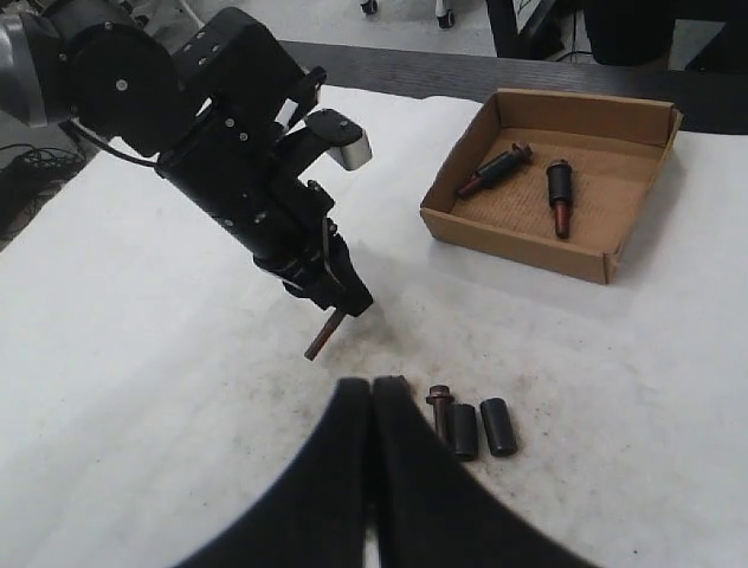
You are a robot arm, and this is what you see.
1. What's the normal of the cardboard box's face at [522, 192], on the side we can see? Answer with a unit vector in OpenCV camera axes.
(-0.33, -0.54, -0.77)
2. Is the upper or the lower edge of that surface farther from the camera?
the upper edge
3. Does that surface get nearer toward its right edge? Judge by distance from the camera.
yep
